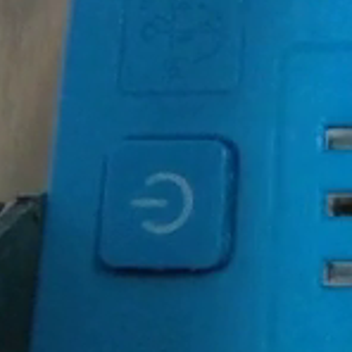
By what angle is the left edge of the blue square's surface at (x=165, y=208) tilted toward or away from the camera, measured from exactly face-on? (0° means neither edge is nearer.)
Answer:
19 degrees away from the camera
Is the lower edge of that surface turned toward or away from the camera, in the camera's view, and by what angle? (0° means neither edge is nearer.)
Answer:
3 degrees toward the camera
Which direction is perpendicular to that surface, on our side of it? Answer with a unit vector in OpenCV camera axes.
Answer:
x=-0.31, y=-0.09, z=-0.95
